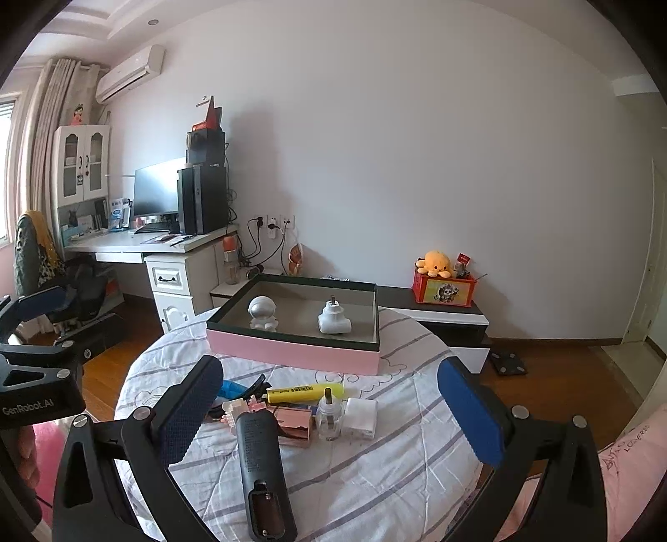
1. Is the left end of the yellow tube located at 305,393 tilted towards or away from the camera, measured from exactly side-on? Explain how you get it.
Ends: left 267,397; right 343,387
Axis, right to left (right, down, forward): x=-0.94, y=0.02, z=-0.34
Result: Towards.
